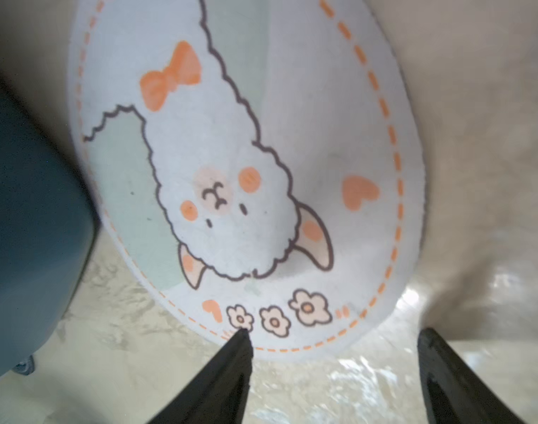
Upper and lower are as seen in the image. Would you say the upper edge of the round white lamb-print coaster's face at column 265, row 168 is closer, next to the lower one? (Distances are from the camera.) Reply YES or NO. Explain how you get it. Normal (right, down, forward): [-0.52, 0.36, -0.77]
Result: YES
